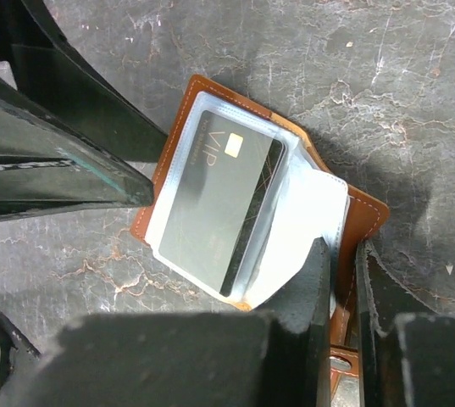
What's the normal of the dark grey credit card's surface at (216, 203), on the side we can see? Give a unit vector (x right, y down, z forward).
(-0.65, -0.01, -0.76)

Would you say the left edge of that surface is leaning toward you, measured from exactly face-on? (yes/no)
No.

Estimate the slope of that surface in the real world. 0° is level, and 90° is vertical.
7°.

